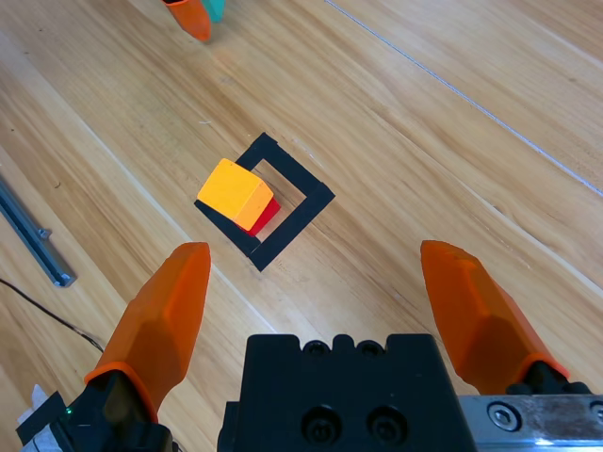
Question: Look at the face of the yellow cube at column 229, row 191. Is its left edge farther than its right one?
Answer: yes

